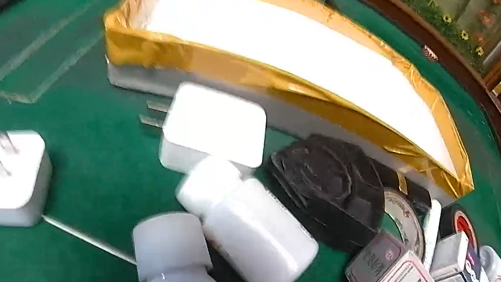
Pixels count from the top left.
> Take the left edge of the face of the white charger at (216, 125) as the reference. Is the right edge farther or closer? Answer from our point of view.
Farther
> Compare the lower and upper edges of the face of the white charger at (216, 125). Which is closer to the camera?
The lower edge
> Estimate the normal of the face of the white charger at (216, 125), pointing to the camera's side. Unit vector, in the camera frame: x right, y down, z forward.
x=0.34, y=-0.60, z=-0.72
